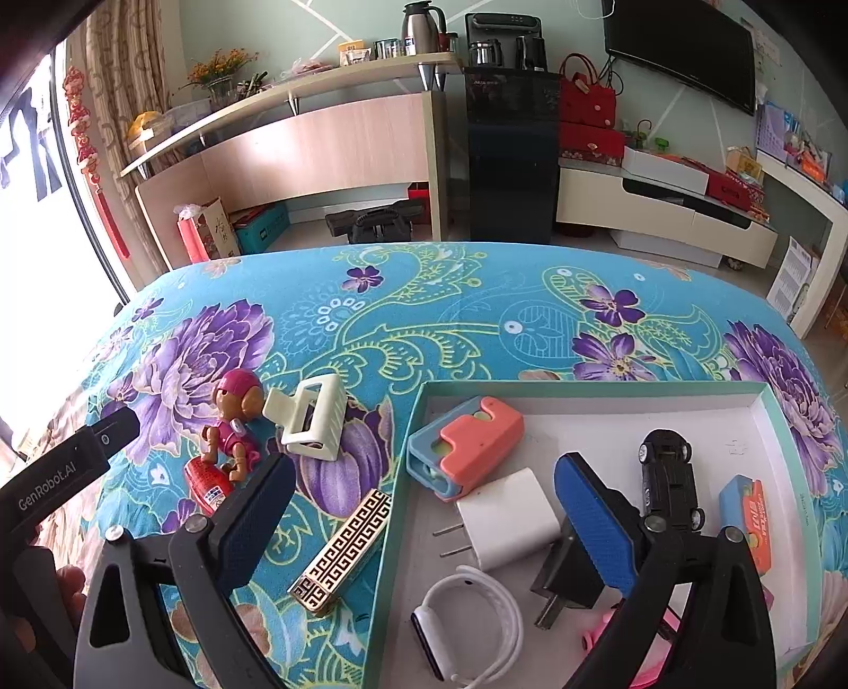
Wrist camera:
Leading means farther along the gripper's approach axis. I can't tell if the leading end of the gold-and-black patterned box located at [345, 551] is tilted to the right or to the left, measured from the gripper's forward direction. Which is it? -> right
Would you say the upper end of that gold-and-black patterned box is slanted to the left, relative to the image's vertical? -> nope
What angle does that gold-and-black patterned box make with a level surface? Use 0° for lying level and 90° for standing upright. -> 4°
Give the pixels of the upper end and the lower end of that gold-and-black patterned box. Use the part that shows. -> [389, 493] and [301, 606]
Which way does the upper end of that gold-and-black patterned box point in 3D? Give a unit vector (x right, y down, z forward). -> [0.52, -0.59, 0.62]
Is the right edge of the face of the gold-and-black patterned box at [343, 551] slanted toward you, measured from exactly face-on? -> yep
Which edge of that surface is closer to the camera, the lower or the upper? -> lower
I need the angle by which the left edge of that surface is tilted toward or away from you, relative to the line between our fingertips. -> away by 6°
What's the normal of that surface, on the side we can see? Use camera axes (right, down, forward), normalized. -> [-0.09, -0.76, -0.64]
